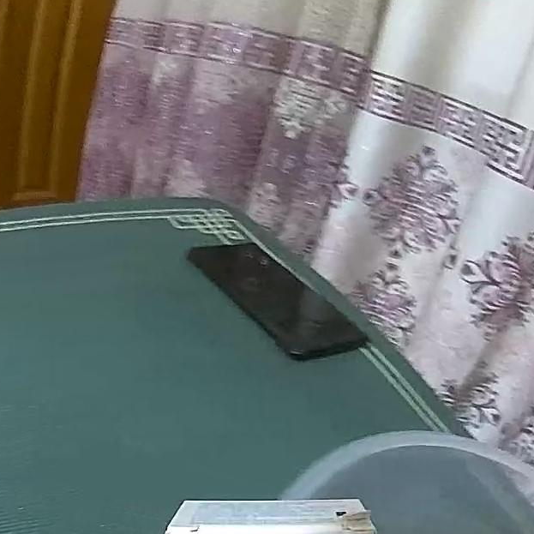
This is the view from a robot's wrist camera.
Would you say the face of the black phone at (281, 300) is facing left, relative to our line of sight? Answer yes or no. no
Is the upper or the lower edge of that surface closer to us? lower
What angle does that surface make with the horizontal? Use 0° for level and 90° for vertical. 2°
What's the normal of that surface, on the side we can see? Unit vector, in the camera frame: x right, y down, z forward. [0.23, -0.88, -0.42]
